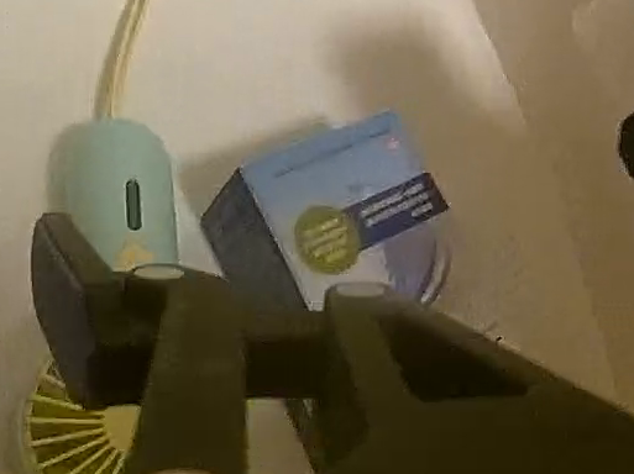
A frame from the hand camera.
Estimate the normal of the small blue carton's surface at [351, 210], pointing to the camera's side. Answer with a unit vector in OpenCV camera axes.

(0.41, -0.39, -0.83)

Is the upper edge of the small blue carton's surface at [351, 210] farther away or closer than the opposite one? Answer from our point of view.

farther away

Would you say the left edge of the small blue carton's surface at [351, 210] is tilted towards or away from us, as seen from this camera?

towards us

